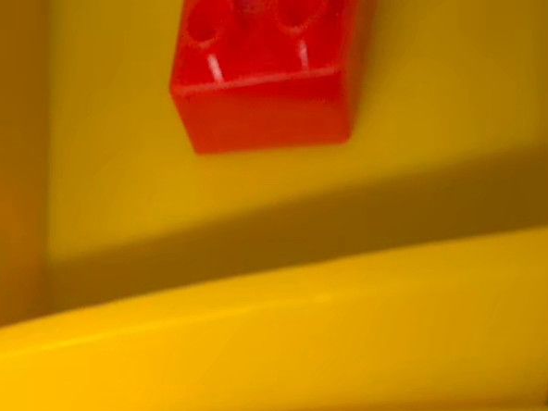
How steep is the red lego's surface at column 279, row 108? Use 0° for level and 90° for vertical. 85 degrees
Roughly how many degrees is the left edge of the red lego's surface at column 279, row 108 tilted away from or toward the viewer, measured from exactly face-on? away from the viewer by 8 degrees
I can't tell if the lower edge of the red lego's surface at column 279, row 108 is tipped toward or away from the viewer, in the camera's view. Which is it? away from the viewer
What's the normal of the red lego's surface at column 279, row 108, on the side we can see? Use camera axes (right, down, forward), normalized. x=-0.09, y=0.84, z=-0.53
